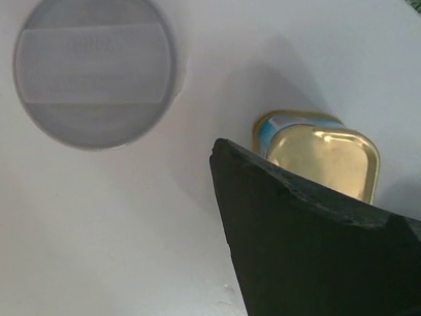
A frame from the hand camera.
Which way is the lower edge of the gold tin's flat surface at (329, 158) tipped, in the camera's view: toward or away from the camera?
Away from the camera
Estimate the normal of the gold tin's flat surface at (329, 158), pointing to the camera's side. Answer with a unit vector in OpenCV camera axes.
(0.02, 0.23, -0.97)
